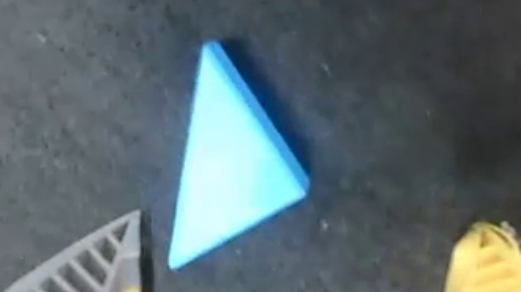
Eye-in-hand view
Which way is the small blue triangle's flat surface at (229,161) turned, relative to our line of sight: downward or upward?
down
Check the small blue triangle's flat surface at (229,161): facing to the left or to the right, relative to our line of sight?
left
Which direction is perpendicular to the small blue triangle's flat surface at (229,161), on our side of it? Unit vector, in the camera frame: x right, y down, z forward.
[-0.21, 0.32, -0.92]
